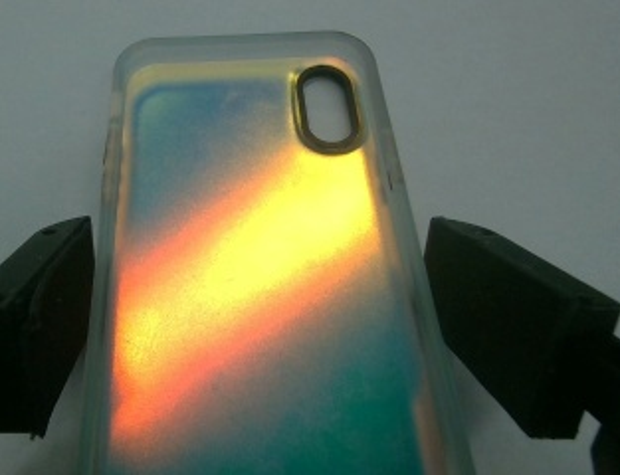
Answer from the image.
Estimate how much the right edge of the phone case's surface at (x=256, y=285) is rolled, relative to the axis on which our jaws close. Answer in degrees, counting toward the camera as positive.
3
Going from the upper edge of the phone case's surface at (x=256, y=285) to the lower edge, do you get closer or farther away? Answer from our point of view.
closer
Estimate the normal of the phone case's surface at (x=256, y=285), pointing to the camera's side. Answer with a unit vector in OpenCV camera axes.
[0.16, -0.38, -0.91]
